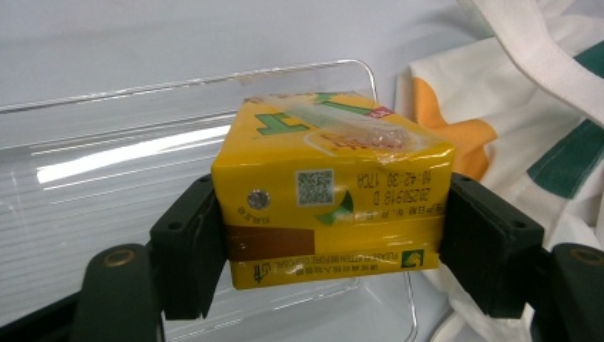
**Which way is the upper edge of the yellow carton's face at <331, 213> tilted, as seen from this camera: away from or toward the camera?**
toward the camera

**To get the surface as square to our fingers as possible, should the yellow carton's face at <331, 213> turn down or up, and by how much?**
turn it 2° up

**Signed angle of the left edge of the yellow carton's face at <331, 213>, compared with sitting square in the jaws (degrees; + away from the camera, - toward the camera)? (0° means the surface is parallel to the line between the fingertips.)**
-3

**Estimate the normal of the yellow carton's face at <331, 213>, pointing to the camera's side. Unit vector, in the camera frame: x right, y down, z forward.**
(0.06, 0.34, -0.94)

